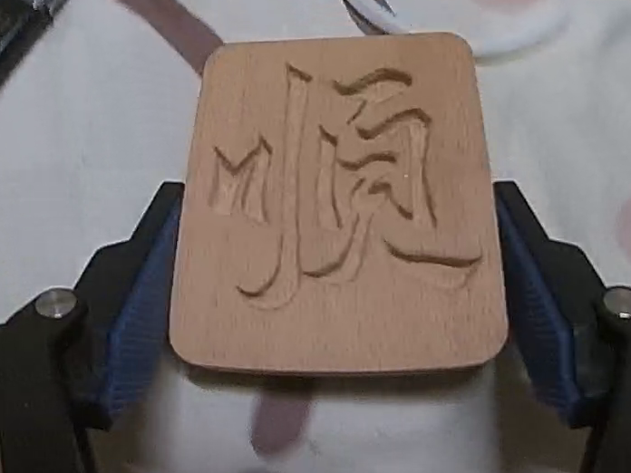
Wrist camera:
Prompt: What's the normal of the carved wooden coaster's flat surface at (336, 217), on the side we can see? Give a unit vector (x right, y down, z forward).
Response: (-0.09, -0.31, -0.95)

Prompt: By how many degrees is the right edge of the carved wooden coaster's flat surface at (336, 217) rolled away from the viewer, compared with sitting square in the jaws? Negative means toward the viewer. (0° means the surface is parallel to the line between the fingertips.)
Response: -4

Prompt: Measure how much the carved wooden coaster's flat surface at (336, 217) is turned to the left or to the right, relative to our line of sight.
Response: 3 degrees to the left

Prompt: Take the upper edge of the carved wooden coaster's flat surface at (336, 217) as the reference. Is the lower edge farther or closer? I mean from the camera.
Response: closer

